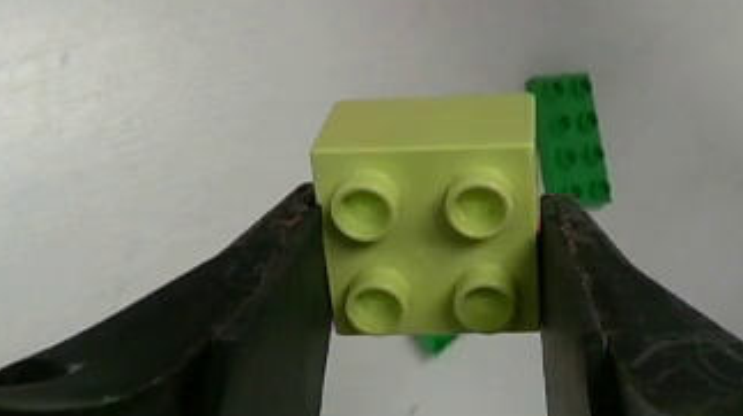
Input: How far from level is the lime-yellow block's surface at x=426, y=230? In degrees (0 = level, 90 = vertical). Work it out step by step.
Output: Normal (right, down, forward): [-0.14, 0.42, -0.90]
Up: [0.41, -0.09, -0.91]
Result: 44°
